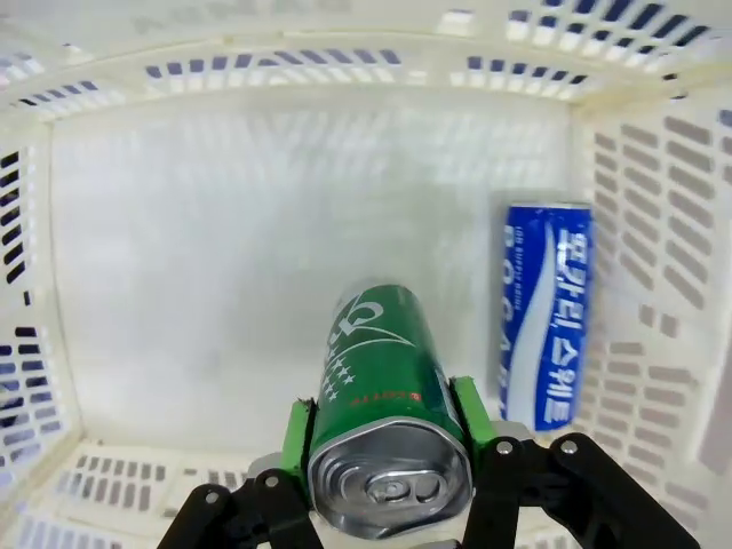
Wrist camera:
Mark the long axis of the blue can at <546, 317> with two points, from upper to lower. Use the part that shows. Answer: <549, 203> and <534, 430>
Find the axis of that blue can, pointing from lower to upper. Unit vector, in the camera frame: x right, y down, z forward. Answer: [-0.03, -0.99, -0.15]
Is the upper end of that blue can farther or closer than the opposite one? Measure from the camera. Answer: closer
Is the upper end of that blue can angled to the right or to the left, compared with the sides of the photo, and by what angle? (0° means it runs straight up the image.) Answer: 4 degrees right
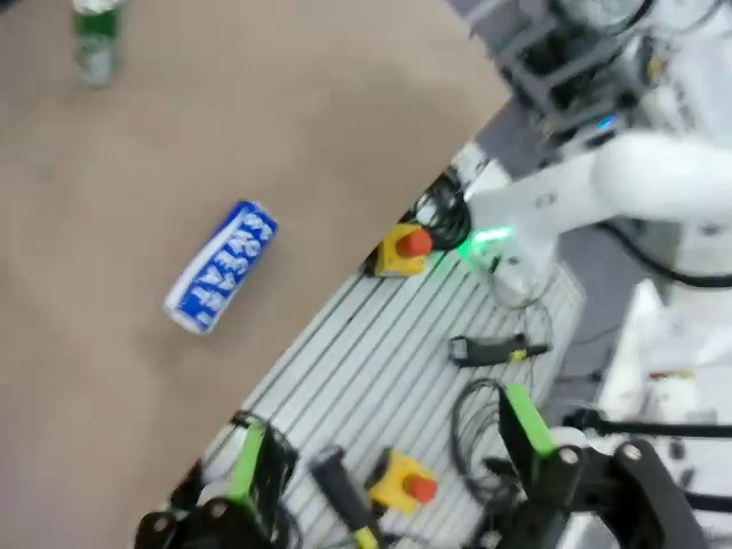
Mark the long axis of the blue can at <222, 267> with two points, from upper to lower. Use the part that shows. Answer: <264, 209> and <182, 327>
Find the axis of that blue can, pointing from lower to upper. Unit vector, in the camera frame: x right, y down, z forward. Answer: [0.43, -0.78, 0.45]
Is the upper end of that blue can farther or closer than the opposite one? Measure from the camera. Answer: farther
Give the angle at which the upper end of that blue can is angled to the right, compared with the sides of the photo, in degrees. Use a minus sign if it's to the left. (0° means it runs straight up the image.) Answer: 35
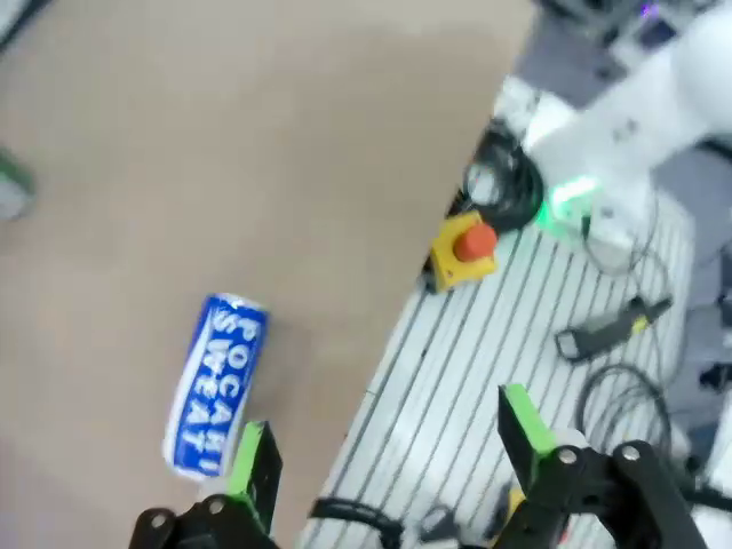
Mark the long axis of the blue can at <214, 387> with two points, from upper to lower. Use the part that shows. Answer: <242, 298> and <191, 478>
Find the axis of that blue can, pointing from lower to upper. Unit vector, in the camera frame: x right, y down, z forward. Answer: [0.26, -0.92, 0.29]
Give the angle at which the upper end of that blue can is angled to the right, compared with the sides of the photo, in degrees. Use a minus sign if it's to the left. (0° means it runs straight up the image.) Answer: 16
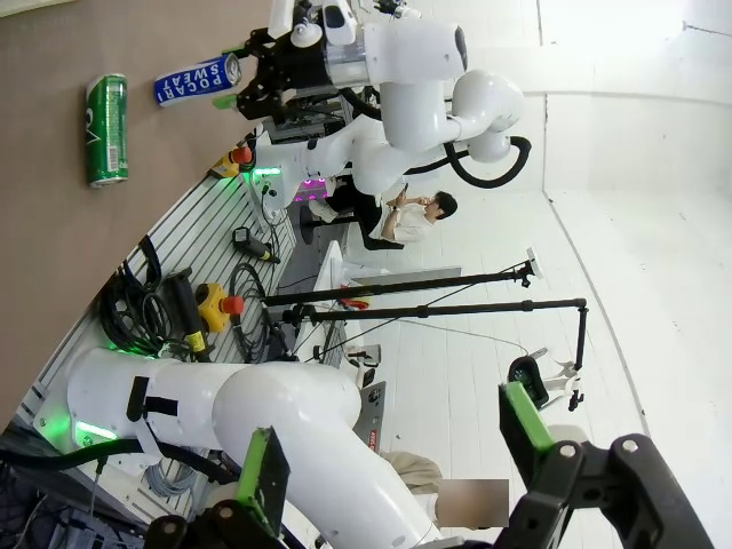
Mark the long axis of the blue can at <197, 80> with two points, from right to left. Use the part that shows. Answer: <240, 68> and <154, 94>
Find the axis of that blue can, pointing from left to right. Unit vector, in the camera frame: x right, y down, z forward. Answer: [0.98, -0.04, -0.21]
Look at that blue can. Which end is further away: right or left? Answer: left
